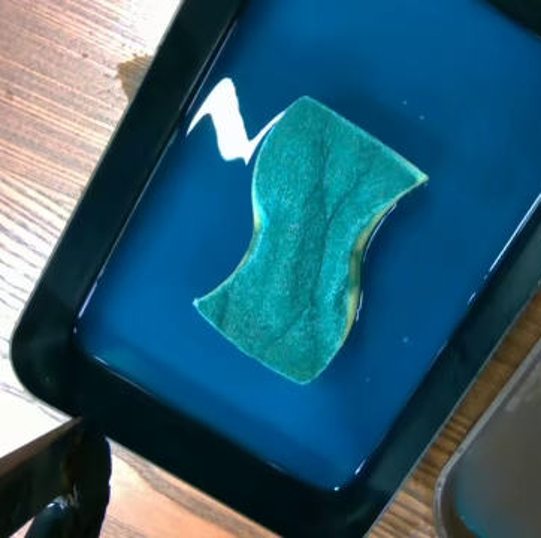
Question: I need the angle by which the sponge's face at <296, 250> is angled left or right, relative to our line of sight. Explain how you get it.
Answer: Normal (right, down, forward): [-0.19, 0.17, -0.97]
Result: left by 8°

